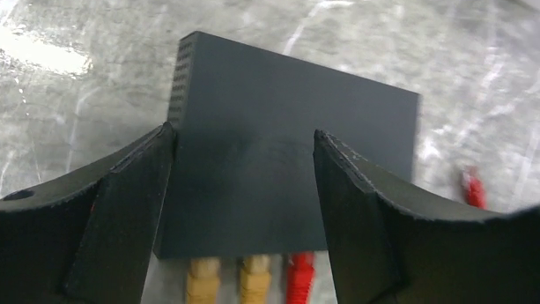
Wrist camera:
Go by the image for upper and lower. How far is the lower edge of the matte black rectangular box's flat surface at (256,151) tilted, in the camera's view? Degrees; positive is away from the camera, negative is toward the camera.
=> 7
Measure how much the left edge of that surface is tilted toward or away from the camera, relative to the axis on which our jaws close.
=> 30 deg toward the camera
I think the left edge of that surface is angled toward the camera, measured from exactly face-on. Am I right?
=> yes
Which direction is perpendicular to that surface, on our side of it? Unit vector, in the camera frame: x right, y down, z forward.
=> [0.52, 0.10, -0.85]
